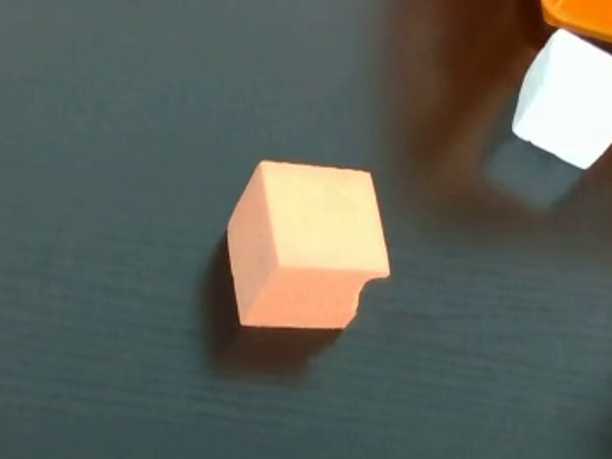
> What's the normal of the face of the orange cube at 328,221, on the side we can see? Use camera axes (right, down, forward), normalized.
[0.35, -0.56, -0.75]
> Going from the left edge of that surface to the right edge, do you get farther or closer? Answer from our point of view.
Farther
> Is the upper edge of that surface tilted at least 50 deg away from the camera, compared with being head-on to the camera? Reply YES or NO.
NO
